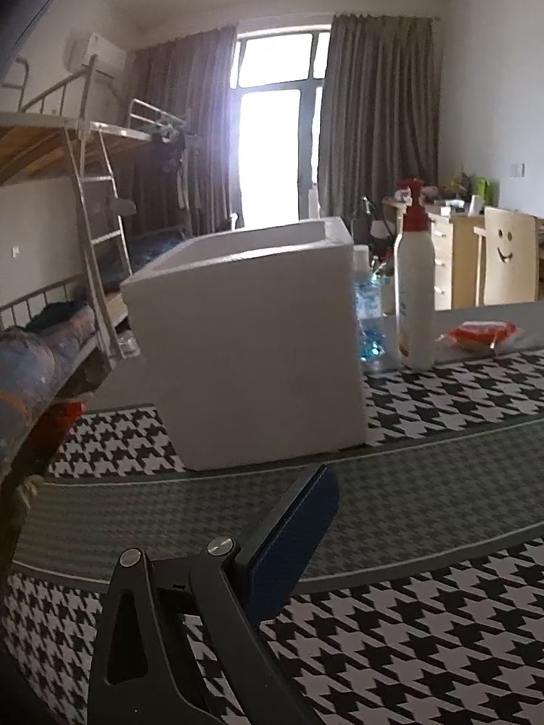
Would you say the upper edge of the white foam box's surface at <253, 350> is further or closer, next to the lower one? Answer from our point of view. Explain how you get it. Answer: Normal (right, down, forward): [-0.07, 0.46, -0.88]
Result: closer
